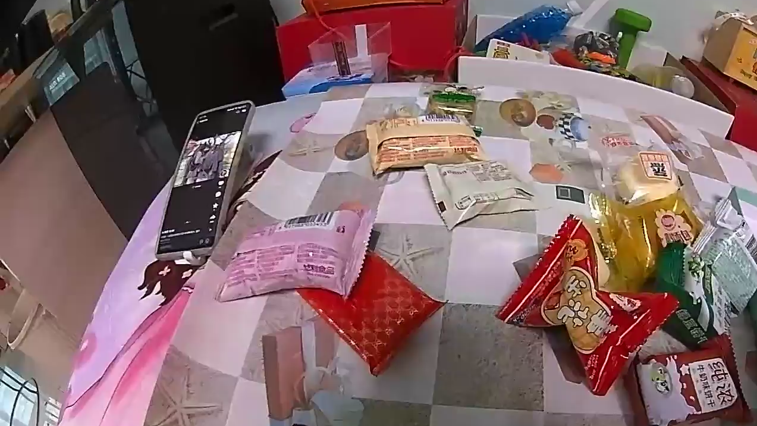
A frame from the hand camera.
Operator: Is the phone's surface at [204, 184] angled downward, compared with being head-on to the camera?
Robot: No
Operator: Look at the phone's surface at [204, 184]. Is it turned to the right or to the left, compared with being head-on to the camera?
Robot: Left
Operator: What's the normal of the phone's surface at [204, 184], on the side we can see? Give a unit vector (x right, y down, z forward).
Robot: [-0.11, -0.44, -0.89]
